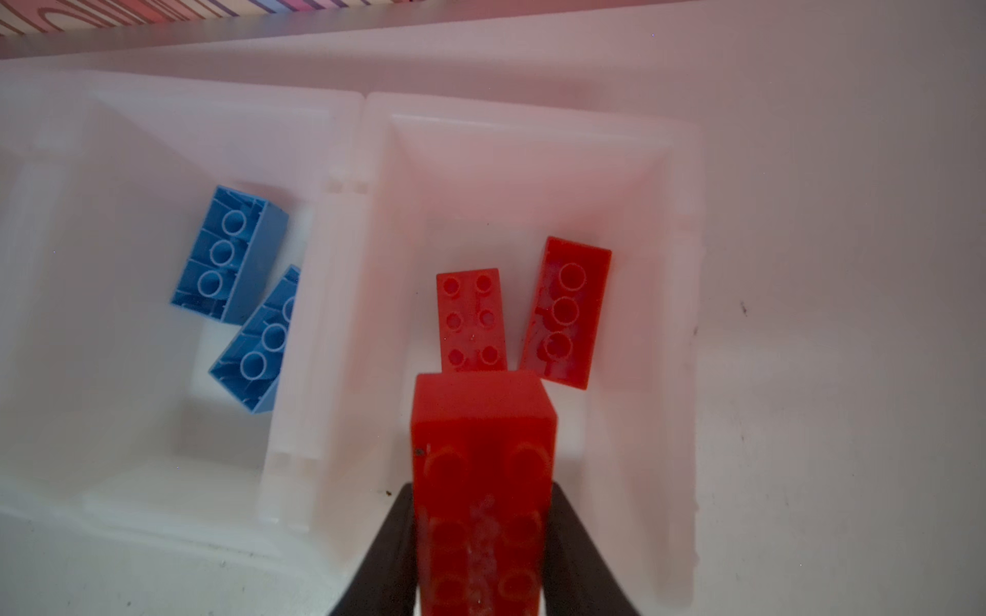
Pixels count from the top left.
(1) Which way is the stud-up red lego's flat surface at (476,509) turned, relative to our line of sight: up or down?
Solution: Down
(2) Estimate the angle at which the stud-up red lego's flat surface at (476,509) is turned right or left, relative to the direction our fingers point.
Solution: Right by 3 degrees
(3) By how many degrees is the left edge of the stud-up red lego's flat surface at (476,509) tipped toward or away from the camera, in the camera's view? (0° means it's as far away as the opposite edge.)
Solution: Toward by 5 degrees
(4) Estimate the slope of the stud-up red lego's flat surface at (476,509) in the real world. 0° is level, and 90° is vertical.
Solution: 25 degrees
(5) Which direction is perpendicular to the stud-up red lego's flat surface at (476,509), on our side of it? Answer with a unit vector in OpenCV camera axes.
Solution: [0.11, 0.24, -0.96]
